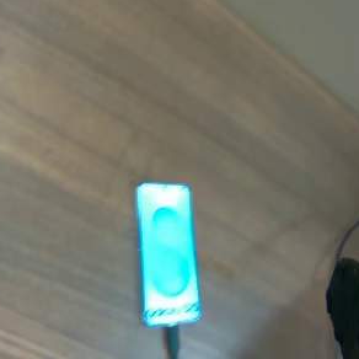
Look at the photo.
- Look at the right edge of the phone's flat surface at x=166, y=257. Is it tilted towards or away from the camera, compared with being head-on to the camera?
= Away.
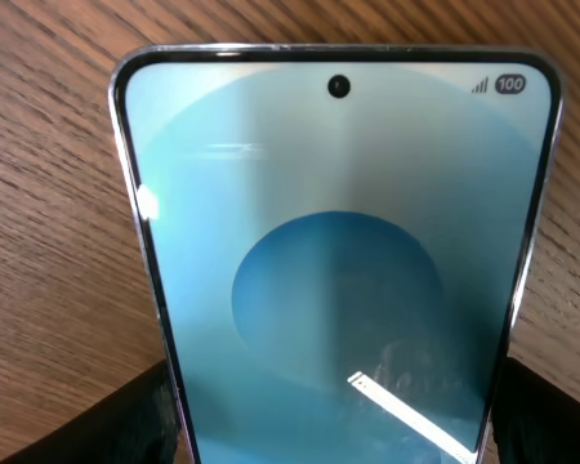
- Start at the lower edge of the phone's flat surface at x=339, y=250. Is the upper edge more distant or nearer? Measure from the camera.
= Nearer.
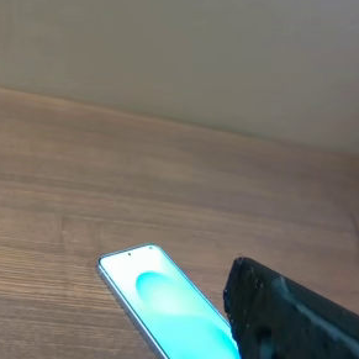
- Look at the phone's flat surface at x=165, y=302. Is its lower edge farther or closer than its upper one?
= Closer.
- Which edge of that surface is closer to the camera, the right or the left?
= Left.
